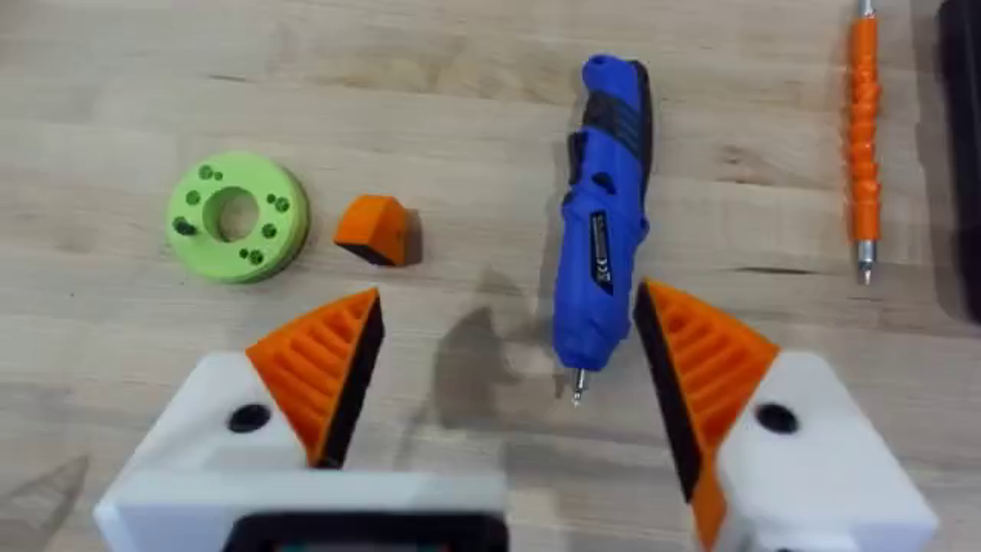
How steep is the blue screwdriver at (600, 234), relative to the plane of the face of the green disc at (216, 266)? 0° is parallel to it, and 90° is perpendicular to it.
3 degrees
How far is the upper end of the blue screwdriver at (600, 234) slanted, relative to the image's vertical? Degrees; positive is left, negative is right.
-7
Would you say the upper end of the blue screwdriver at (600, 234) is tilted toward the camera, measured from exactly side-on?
nope
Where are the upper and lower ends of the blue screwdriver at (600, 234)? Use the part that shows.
(622, 55) and (579, 405)
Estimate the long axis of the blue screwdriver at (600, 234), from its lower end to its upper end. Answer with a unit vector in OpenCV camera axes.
(0.16, -0.97, 0.17)
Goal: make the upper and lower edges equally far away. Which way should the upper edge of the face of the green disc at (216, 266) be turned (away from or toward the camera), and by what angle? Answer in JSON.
{"turn": "toward", "degrees": 9}
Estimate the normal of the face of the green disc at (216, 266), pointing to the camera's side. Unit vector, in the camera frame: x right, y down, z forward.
(-0.04, -0.13, -0.99)
